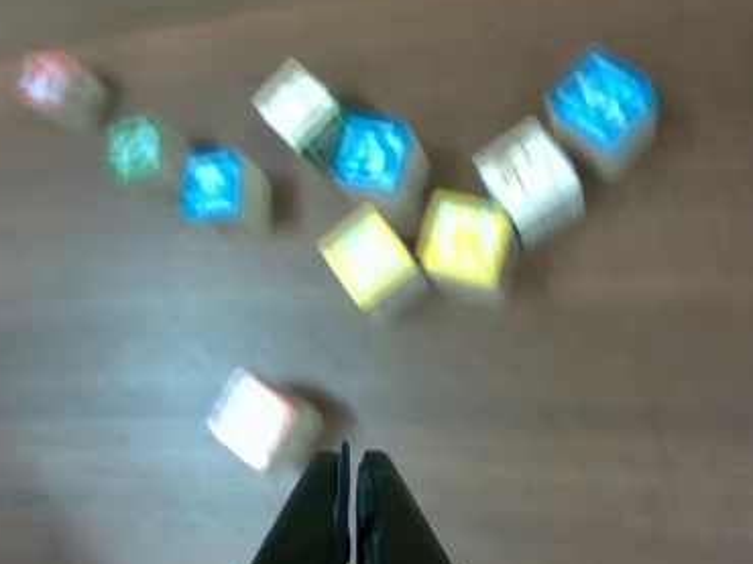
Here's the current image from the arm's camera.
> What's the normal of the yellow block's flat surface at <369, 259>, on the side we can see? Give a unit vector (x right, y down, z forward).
(-0.30, -0.21, -0.93)
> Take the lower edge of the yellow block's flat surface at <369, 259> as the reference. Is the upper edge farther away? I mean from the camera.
Yes.
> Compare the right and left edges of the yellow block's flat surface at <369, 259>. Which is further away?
Left.
